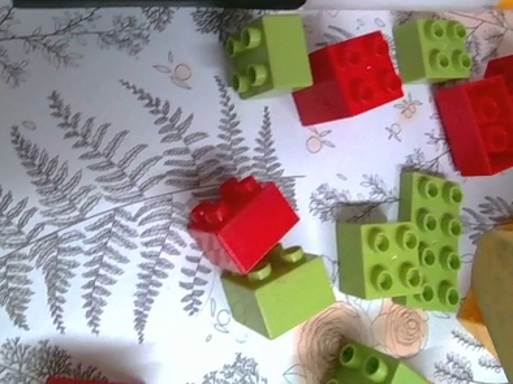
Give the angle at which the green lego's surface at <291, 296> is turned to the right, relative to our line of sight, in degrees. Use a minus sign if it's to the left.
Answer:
31
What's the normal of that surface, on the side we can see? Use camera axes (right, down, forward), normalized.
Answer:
x=0.45, y=0.00, z=-0.89
